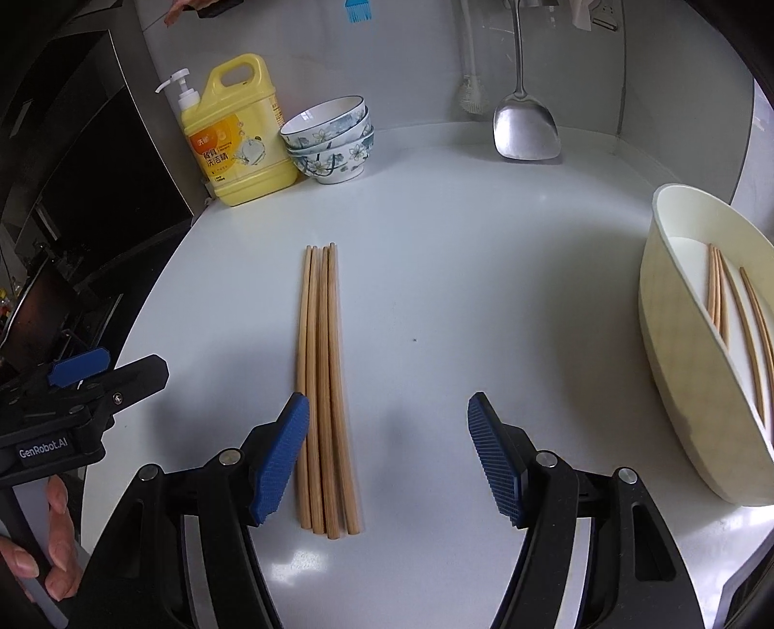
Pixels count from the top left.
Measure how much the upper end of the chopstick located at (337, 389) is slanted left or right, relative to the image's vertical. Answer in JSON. {"direction": "left", "degrees": 4}
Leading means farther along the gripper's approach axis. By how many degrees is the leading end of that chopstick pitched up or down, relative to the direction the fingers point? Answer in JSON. {"direction": "up", "degrees": 38}
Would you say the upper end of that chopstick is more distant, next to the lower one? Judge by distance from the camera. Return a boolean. True
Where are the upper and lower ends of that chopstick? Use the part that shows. (331, 243) and (352, 534)
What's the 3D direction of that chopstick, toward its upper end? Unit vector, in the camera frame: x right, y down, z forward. (-0.14, -0.76, 0.63)
